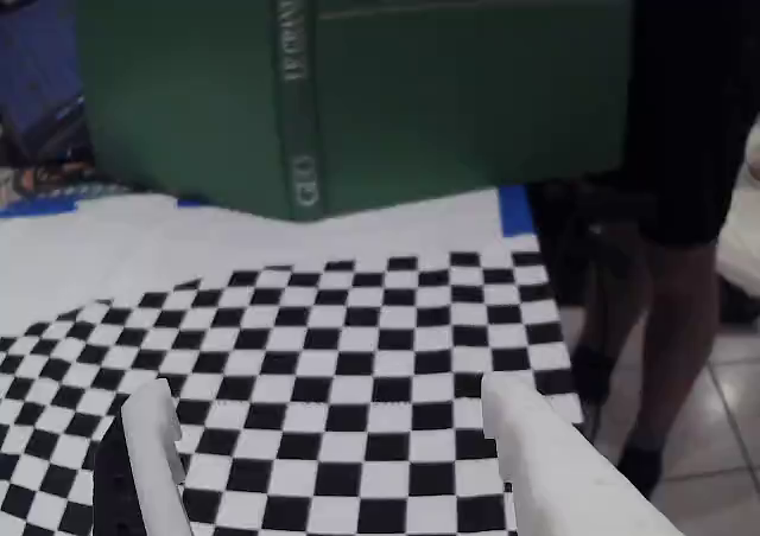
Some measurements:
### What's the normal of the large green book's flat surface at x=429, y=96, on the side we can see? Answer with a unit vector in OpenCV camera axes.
[0.28, 0.51, -0.81]

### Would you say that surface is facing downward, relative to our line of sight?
yes

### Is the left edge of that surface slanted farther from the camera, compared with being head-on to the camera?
no

